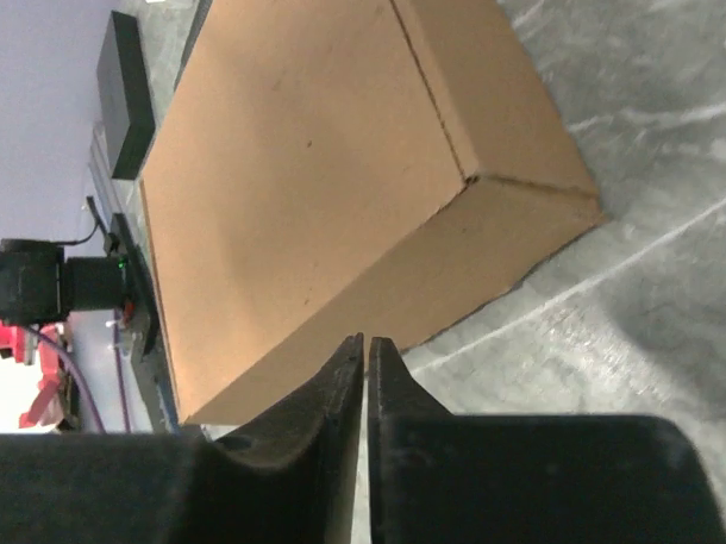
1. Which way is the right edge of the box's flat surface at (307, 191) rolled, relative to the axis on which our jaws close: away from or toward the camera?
toward the camera
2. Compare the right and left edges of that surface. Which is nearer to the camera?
the right edge
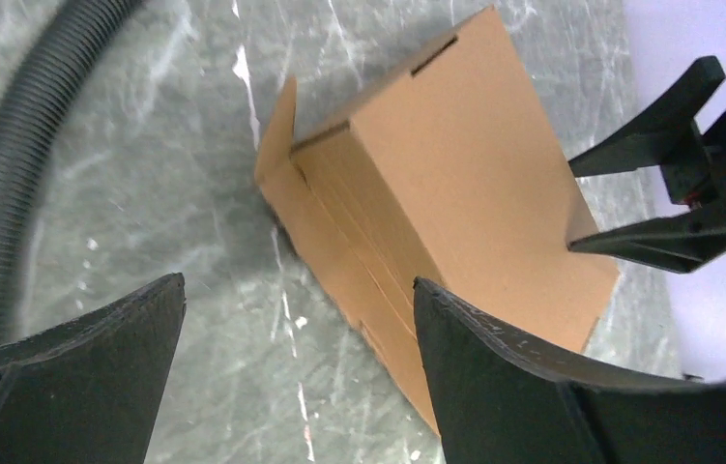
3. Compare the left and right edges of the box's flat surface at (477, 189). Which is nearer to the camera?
the left edge
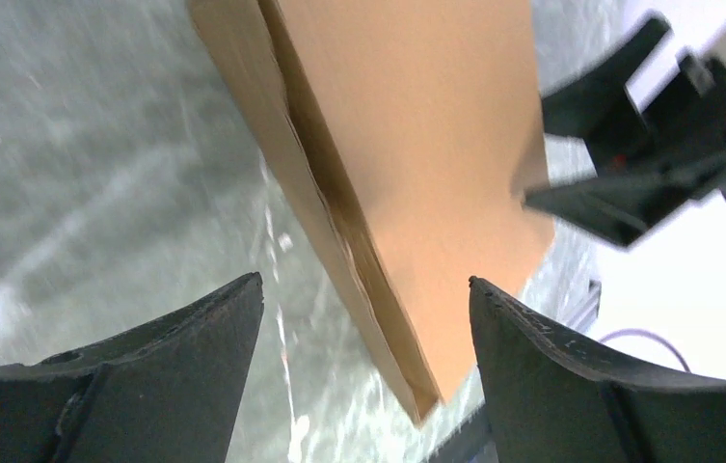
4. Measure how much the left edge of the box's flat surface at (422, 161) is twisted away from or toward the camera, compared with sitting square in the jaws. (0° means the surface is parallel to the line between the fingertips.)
46 deg toward the camera
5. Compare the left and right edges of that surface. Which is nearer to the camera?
the left edge
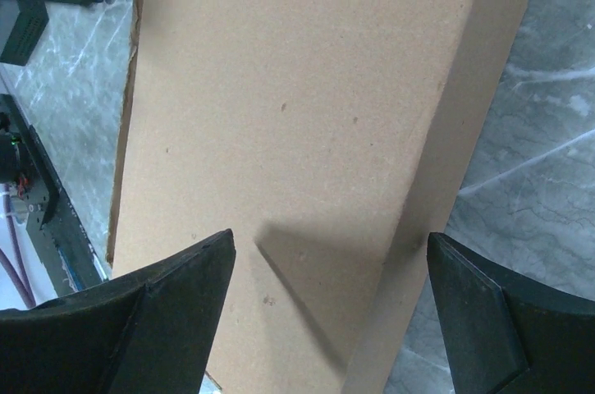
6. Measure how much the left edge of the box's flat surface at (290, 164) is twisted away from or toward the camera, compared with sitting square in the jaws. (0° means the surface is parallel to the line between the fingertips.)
33 deg away from the camera
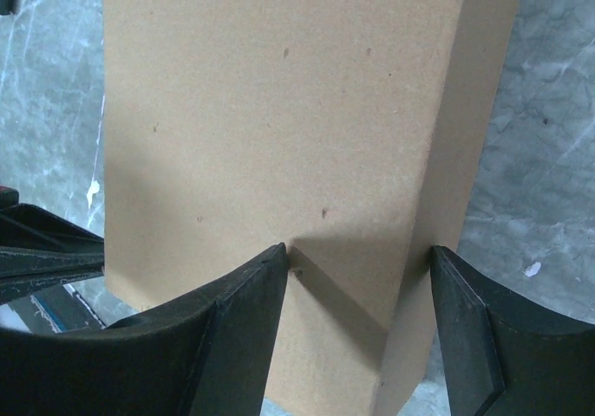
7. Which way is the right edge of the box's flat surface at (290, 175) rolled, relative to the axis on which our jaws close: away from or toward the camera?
toward the camera
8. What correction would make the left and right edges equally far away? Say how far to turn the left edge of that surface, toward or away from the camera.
turn it 42 deg toward the camera
